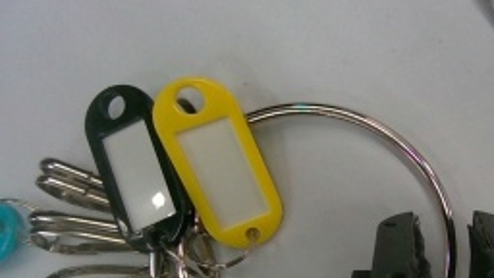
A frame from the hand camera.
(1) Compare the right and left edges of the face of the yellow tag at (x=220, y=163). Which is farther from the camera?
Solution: Left.
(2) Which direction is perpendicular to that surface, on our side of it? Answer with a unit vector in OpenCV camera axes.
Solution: [-0.12, 0.00, -0.99]
